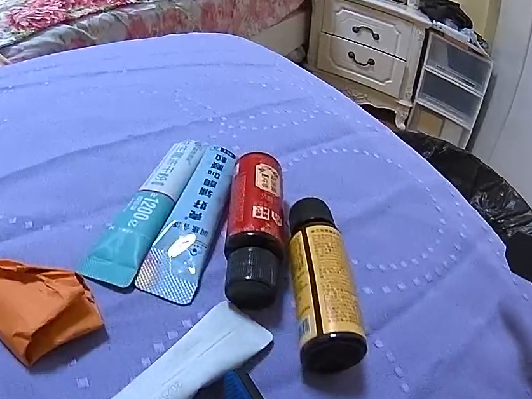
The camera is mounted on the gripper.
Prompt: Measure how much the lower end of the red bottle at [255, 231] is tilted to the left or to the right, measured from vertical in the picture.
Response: 0°

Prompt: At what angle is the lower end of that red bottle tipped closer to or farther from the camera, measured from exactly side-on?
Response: Closer by 39°

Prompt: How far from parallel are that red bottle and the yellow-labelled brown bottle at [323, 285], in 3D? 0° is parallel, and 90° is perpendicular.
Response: 10°

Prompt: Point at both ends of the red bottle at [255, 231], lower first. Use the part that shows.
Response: [253, 310] and [253, 152]

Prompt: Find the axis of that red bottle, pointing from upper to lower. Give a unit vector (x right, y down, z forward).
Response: [0.02, 0.75, -0.66]

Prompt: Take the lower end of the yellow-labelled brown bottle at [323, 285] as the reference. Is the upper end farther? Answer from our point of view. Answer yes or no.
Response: Yes

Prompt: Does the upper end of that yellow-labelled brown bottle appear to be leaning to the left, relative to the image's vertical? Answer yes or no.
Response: Yes

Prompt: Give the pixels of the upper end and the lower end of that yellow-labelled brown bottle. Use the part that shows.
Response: [303, 198] and [335, 372]

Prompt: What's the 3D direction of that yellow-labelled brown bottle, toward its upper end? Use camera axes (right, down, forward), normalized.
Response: [-0.10, -0.63, 0.77]

